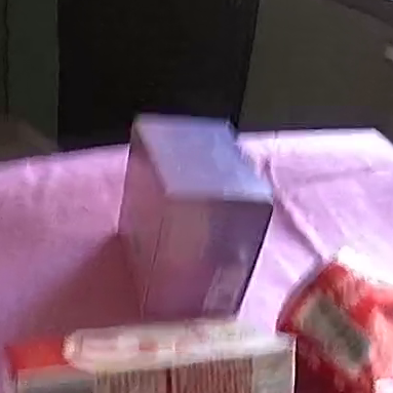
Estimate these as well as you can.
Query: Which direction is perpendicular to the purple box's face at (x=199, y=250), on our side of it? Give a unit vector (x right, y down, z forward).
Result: [0.22, 0.52, -0.82]
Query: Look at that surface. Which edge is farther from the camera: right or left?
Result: Right
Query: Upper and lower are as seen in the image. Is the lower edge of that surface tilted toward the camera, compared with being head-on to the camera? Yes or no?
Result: No
